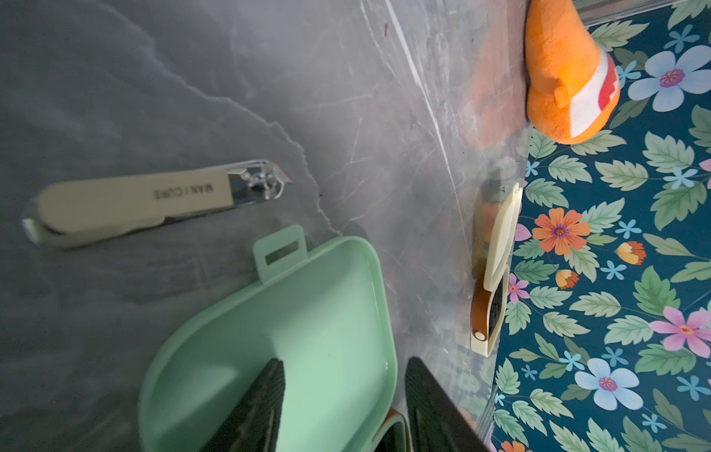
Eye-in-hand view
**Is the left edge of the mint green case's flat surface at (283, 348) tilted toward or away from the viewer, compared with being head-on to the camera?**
Toward

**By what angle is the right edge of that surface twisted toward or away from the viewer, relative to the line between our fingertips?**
47° away

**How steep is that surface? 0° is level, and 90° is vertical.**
4°

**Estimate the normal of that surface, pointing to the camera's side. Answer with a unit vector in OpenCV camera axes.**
(0.75, 0.07, -0.66)

